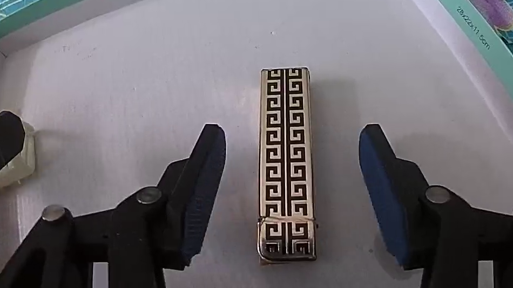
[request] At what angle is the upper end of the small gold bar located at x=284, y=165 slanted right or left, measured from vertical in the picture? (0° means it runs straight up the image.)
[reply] 0 degrees
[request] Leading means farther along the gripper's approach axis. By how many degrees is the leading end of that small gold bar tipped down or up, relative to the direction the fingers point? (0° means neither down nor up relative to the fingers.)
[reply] 38 degrees up
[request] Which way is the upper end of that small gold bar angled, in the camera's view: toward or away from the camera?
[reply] away from the camera
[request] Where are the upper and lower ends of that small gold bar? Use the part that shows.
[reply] x=284, y=67 and x=285, y=263
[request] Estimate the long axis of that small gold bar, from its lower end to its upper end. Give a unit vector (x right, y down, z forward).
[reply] x=0.04, y=-0.94, z=0.34
